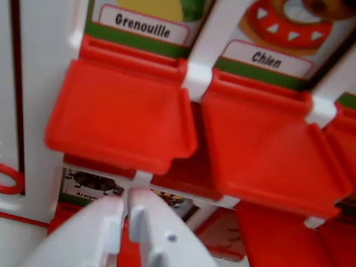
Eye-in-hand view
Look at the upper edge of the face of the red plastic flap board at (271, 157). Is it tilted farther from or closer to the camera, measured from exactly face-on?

farther from the camera

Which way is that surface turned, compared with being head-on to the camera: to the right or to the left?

to the right

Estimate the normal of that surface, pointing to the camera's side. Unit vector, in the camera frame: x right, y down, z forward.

[0.37, -0.73, -0.57]

